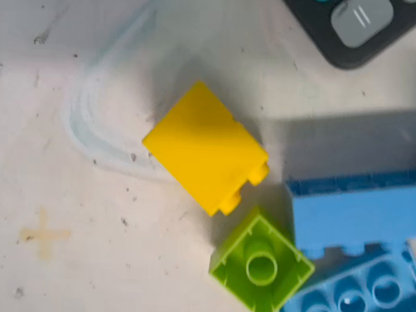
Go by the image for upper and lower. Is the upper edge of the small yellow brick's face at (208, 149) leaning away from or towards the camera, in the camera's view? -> Towards
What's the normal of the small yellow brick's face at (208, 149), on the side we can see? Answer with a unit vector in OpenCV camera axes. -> x=-0.05, y=0.20, z=-0.98
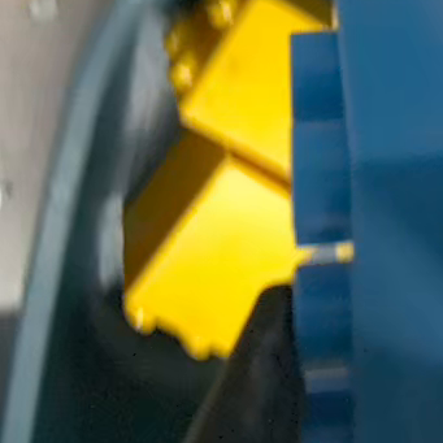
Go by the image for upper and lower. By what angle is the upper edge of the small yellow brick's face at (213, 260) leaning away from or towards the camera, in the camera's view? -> 35 deg towards
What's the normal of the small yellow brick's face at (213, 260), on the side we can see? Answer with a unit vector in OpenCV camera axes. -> x=0.07, y=0.54, z=-0.84
